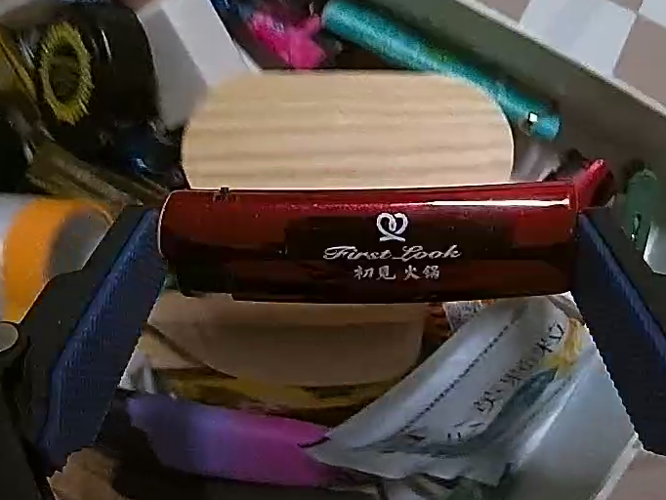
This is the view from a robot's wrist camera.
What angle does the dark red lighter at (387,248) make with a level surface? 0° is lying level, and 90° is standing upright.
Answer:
1°
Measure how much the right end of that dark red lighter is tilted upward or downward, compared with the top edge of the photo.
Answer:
1° upward
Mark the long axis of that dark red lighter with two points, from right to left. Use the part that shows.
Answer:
(614,236) and (160,241)
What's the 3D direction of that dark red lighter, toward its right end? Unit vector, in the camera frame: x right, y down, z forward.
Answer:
x=0.99, y=0.00, z=-0.13
